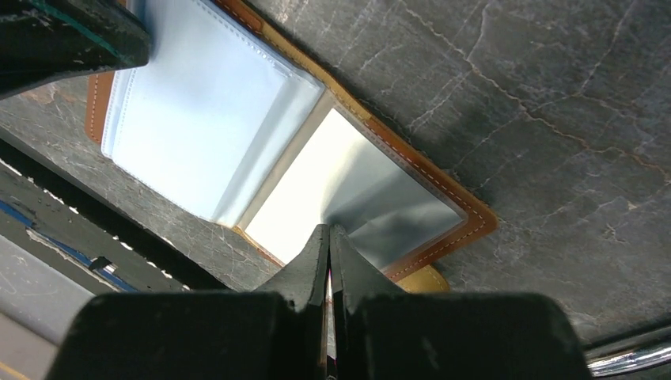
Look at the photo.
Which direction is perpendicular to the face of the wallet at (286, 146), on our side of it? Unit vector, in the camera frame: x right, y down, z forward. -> (-0.31, 0.57, -0.76)
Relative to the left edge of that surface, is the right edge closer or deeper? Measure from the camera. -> Closer
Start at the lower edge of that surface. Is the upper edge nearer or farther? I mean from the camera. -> Nearer
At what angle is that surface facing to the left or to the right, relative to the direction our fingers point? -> To the left by 18°
